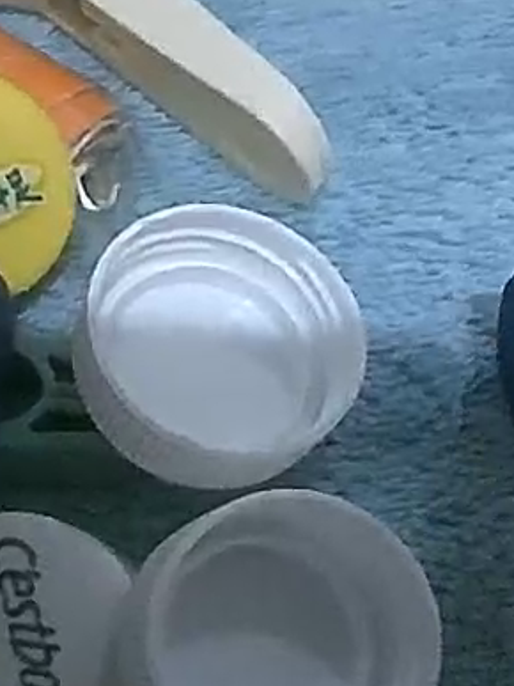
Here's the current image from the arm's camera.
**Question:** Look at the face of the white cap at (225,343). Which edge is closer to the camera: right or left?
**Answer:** Left

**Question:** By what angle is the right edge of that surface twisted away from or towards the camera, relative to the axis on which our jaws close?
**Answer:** Away by 10 degrees

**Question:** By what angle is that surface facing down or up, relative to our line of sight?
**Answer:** Up by 18 degrees

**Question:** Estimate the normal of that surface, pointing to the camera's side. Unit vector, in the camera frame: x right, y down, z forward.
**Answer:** (0.18, -0.30, -0.94)

